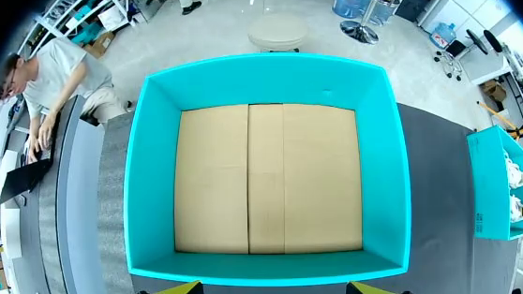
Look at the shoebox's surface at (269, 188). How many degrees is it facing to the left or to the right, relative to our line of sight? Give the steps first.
Normal (right, down, forward): x=-0.06, y=-0.32, z=-0.95
Result: to the left by 1°
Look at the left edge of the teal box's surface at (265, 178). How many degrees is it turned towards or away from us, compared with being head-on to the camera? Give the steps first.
Normal (right, down, forward): x=-0.06, y=-0.31, z=-0.95
Result: away from us by 2°
